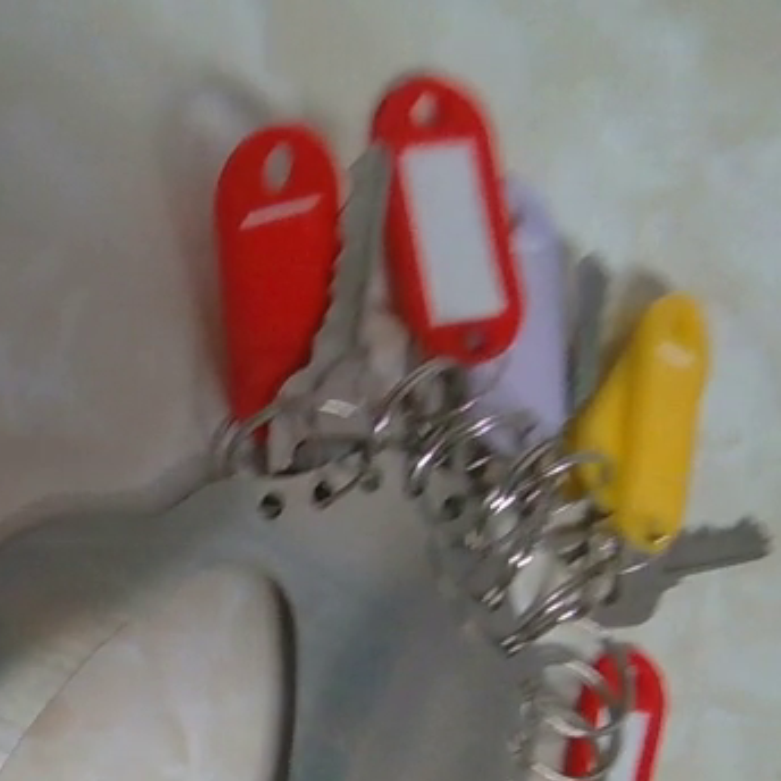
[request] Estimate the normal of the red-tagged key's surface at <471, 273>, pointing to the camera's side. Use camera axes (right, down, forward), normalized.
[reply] [0.56, -0.19, -0.80]
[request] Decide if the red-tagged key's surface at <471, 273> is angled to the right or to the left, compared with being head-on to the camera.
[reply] To the right
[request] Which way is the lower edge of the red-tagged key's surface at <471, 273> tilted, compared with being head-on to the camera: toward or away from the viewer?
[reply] Toward the viewer
